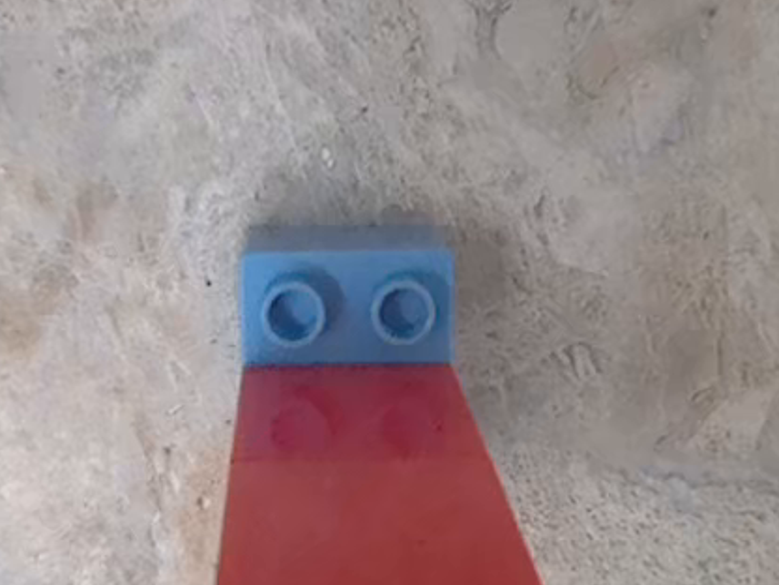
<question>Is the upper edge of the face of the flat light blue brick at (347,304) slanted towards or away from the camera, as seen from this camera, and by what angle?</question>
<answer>Towards by 13°.</answer>
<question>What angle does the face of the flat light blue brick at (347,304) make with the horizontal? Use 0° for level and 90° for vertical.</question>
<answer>2°.</answer>
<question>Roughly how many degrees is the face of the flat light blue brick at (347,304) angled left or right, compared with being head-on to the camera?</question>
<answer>Right by 1°.</answer>
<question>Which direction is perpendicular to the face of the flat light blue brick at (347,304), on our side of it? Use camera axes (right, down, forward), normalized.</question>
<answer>x=0.05, y=0.22, z=-0.97</answer>
